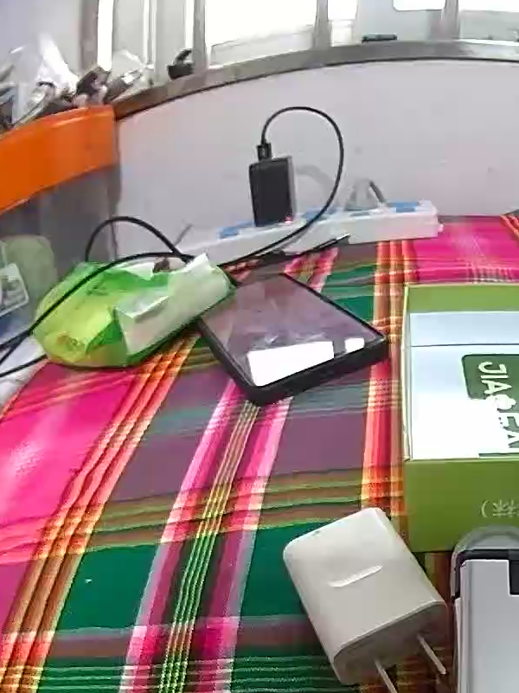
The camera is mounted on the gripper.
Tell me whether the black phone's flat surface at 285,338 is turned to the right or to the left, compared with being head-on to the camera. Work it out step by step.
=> Normal (right, down, forward): [-0.21, -0.88, -0.42]
Result: Left.
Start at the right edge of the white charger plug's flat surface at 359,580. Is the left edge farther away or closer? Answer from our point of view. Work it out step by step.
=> Normal (right, down, forward): [-0.22, -0.88, -0.43]
Result: Farther away.
